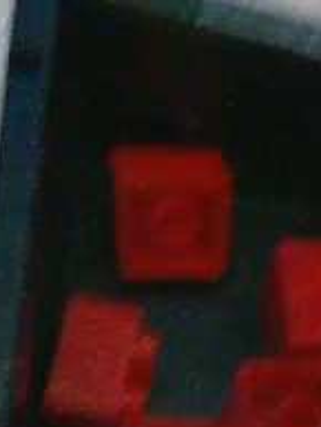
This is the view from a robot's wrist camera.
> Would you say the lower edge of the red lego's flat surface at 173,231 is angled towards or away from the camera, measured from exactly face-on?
away from the camera
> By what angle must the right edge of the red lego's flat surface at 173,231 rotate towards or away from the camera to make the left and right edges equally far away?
turn it towards the camera by 5°
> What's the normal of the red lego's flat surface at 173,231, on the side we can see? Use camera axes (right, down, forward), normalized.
[0.07, 0.34, -0.94]
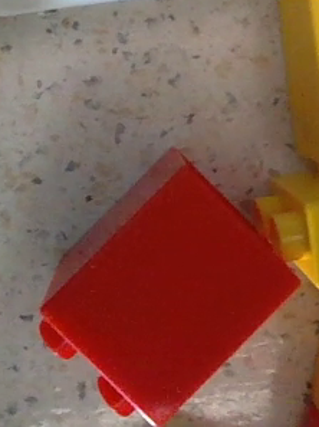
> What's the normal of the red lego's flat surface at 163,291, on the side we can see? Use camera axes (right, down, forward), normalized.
[0.03, 0.20, -0.98]
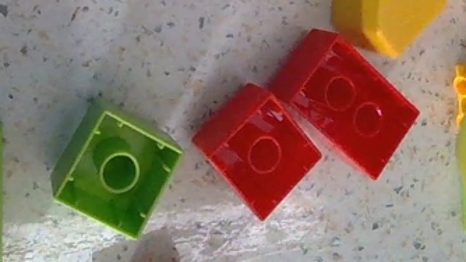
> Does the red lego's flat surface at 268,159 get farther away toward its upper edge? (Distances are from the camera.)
no
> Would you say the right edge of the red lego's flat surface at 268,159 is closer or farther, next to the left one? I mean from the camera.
farther
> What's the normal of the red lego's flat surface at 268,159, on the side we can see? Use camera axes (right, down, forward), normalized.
[0.31, 0.17, -0.93]
